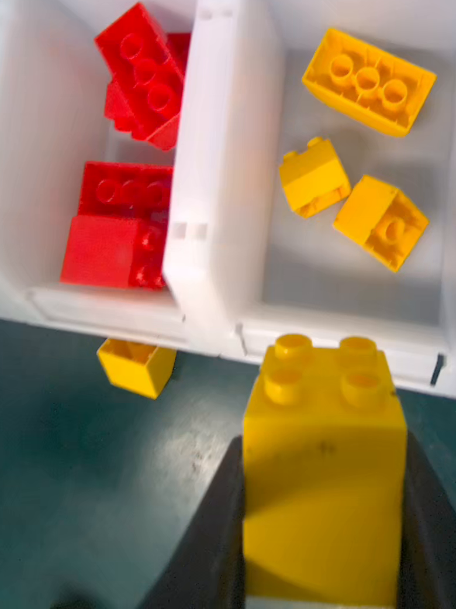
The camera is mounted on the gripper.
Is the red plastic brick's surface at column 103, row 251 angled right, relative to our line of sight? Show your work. Normal (right, down, forward): [-0.39, 0.07, -0.92]
Result: no
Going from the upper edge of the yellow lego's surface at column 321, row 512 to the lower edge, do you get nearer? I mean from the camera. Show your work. Normal (right, down, forward): [-0.20, 0.21, -0.96]
Result: no
